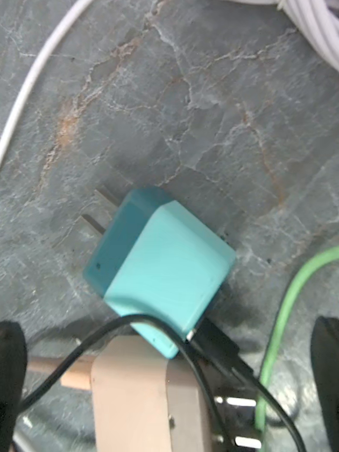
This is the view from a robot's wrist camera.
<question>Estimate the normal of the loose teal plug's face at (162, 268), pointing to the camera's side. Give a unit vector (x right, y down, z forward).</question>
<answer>x=-0.28, y=0.20, z=-0.94</answer>
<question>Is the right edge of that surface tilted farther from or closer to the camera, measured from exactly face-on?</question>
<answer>closer</answer>
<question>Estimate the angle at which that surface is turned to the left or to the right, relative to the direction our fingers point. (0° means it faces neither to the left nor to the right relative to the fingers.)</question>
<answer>19° left</answer>
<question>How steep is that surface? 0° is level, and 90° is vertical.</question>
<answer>2°</answer>
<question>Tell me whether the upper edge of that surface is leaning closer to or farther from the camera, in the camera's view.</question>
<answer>closer</answer>
